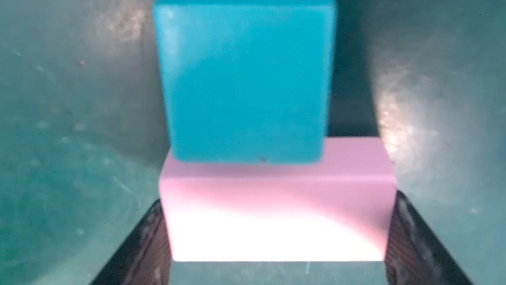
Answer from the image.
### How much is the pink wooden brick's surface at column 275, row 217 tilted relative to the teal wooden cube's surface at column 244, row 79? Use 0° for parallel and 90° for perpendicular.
1 degree

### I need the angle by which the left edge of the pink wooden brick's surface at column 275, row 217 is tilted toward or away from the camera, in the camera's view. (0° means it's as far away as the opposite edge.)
0 degrees

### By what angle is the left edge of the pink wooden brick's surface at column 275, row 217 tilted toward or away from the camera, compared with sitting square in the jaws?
Away by 1 degree

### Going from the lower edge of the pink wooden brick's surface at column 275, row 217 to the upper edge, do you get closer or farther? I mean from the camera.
Closer

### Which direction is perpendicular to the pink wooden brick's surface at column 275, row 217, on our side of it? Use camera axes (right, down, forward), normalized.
x=-0.06, y=0.65, z=-0.76

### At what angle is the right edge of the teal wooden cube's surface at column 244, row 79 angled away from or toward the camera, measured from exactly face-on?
Toward by 6 degrees

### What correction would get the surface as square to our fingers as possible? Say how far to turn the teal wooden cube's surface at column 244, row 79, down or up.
Turn it down by 5 degrees

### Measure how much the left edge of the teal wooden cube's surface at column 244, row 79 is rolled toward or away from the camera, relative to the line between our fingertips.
Away by 2 degrees

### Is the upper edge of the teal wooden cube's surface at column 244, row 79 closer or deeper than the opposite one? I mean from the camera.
Closer

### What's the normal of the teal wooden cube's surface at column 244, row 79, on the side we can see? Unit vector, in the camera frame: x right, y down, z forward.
x=-0.07, y=0.64, z=-0.76

